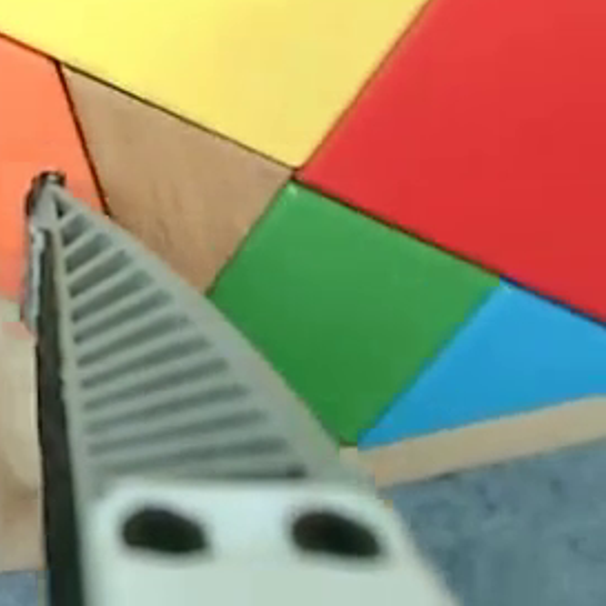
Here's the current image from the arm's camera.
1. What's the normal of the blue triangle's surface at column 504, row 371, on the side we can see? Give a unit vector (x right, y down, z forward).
x=0.28, y=0.59, z=-0.75
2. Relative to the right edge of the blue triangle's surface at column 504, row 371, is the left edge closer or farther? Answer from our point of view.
closer
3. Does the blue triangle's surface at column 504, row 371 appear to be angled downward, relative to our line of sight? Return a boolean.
true
